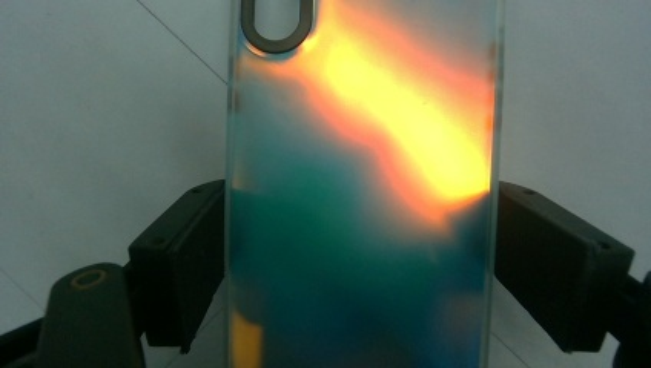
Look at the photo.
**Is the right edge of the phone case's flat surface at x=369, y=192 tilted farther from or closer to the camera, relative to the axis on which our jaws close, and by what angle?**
1° closer to the camera

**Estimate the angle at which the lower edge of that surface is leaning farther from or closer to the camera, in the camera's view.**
3° farther from the camera

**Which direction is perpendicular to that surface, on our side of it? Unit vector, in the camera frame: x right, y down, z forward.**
x=-0.02, y=0.02, z=-1.00

